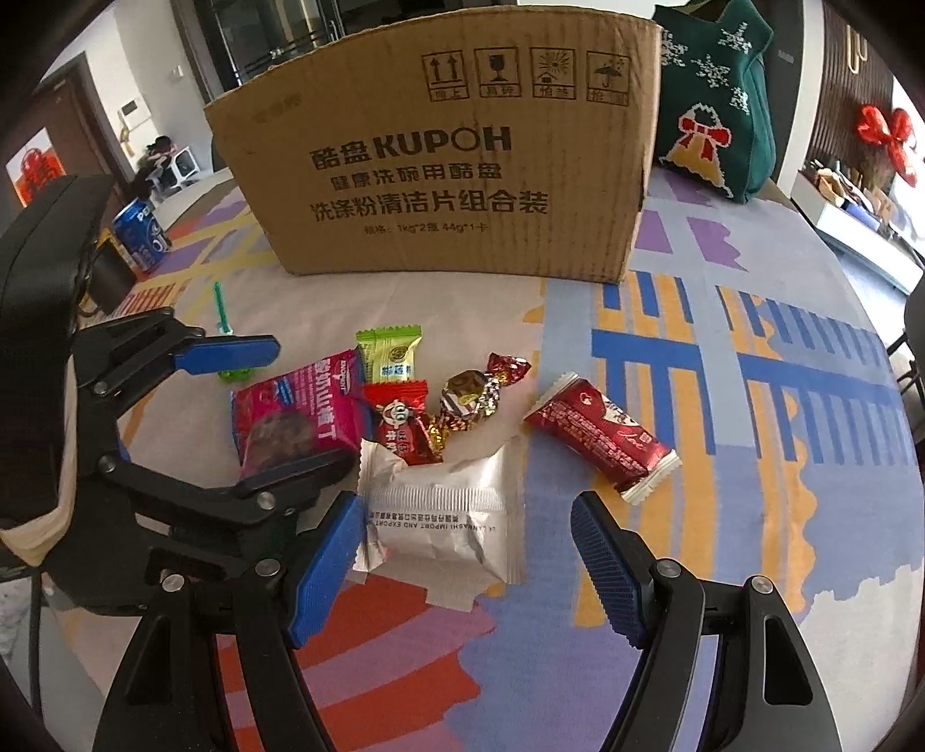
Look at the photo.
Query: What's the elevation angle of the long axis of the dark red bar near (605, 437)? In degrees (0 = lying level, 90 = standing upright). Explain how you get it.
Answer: Ends: left (548, 388); right (660, 486)
Axis, right to left (right, down, forward): (-0.64, -0.59, 0.50)
Up: (-0.14, -0.56, -0.82)
Result: 0°
